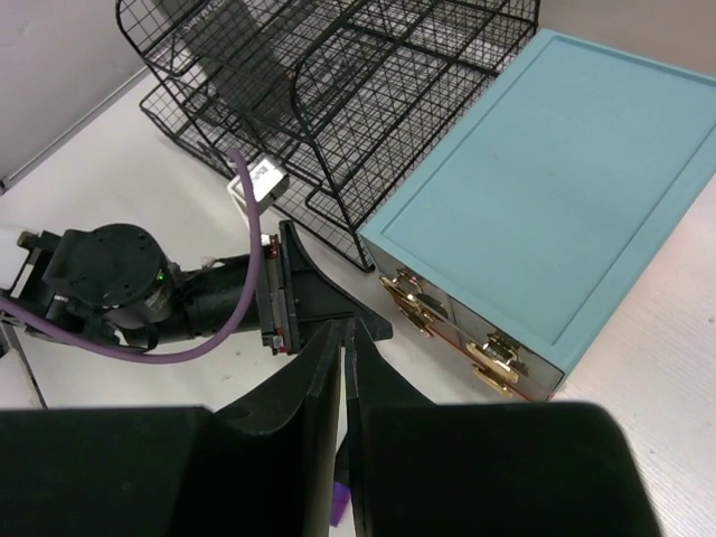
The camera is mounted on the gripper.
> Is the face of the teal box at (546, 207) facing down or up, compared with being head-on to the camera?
Up.
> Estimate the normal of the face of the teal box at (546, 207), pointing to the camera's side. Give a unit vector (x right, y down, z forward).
x=-0.26, y=-0.43, z=-0.86
